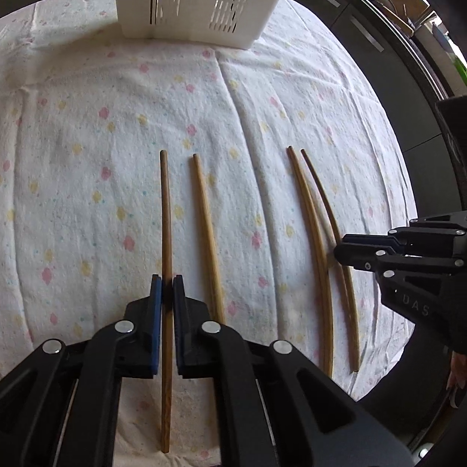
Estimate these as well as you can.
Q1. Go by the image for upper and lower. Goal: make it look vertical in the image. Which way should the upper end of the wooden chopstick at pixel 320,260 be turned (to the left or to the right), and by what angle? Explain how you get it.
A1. Ends: upper 288,147; lower 326,378
Result: Turn it right by 9°.

